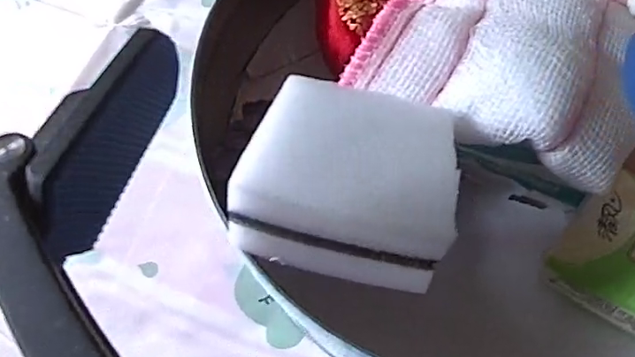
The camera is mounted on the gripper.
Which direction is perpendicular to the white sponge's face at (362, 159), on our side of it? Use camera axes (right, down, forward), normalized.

x=0.08, y=-0.58, z=-0.81

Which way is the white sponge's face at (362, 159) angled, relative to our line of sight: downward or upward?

upward

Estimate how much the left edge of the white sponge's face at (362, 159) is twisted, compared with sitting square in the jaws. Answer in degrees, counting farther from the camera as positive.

-9

